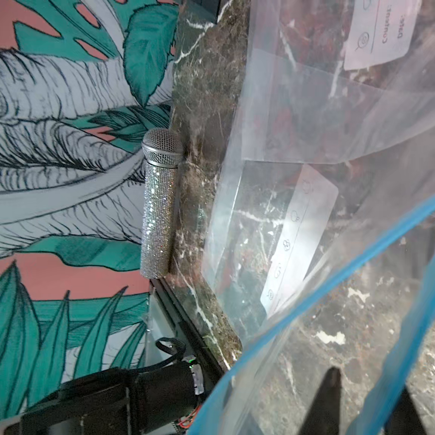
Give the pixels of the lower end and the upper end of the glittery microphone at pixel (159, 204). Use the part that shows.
(155, 280) and (164, 128)
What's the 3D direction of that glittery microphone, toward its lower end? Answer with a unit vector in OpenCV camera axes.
(-0.13, 0.90, 0.41)
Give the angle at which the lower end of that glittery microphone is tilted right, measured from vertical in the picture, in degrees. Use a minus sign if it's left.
-3
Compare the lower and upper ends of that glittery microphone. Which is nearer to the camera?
Upper.
